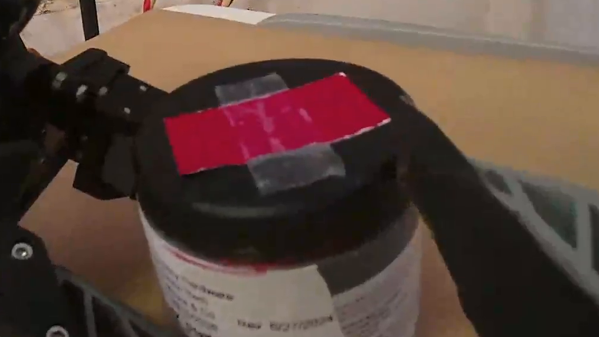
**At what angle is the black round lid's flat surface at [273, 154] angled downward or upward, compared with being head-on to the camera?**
54° upward

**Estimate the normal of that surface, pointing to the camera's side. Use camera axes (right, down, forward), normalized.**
x=-0.07, y=-0.79, z=-0.61

